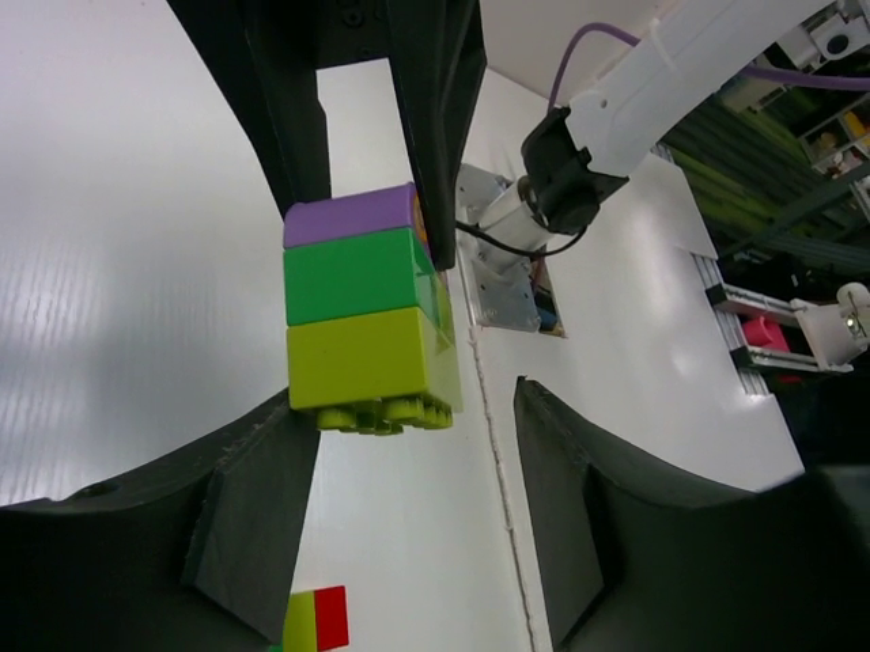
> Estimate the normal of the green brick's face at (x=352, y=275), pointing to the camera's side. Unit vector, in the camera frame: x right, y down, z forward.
(-0.19, -0.29, -0.94)
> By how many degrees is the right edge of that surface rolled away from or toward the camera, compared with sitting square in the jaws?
10° toward the camera
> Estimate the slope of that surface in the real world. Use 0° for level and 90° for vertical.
46°
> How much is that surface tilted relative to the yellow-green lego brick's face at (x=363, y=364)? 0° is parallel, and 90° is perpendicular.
2°
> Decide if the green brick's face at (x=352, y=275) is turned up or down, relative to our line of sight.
up
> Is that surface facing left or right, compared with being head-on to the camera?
left
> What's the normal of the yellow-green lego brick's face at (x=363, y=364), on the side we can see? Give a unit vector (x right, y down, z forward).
(-0.20, -0.26, -0.95)
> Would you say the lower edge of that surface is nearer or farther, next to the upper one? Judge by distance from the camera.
nearer
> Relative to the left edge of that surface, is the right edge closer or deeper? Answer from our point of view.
closer
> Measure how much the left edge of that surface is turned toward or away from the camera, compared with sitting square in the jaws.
11° away from the camera
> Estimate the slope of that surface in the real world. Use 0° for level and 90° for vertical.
47°
